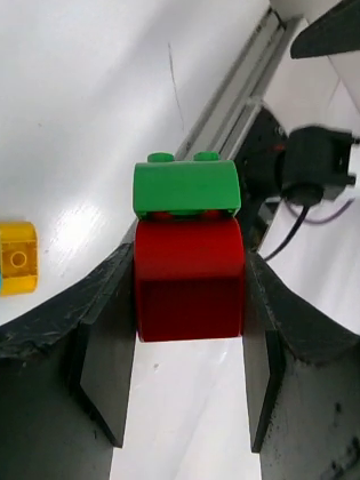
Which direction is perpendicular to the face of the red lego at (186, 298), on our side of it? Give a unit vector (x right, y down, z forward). (0.01, 0.45, -0.89)
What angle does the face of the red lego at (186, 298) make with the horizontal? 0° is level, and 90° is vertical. 47°
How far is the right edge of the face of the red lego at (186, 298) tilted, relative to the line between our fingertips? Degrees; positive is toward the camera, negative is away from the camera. -4
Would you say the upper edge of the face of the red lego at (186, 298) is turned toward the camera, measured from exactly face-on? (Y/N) Y
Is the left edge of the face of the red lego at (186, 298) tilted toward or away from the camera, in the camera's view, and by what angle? Toward the camera by 2°
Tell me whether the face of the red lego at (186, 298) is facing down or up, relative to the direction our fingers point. Up
